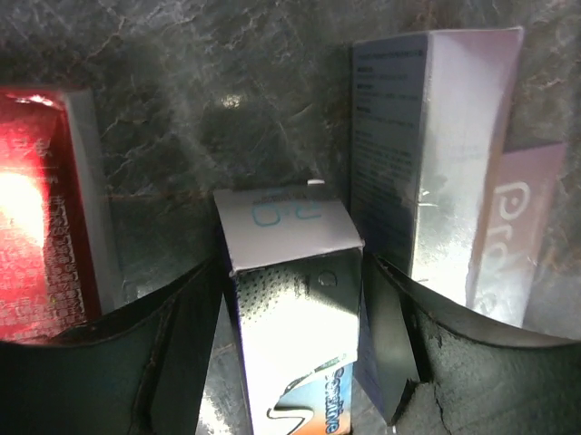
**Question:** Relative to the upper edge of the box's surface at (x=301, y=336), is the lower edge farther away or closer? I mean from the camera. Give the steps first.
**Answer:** Normal (right, down, forward): [0.34, 0.36, -0.87]
Result: Farther away

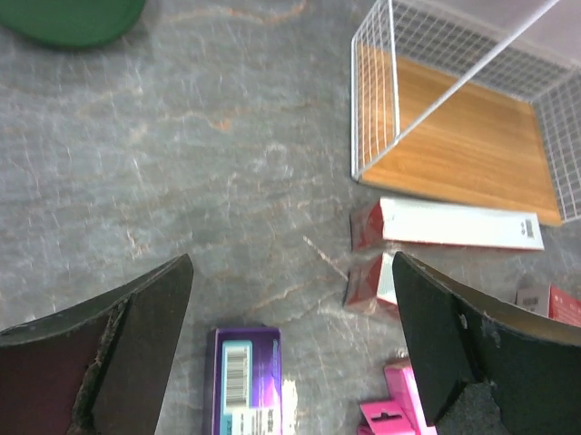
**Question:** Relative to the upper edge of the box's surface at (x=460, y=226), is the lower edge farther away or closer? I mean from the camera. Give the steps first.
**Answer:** Normal (right, down, forward): [0.33, -0.26, -0.91]
Result: Closer

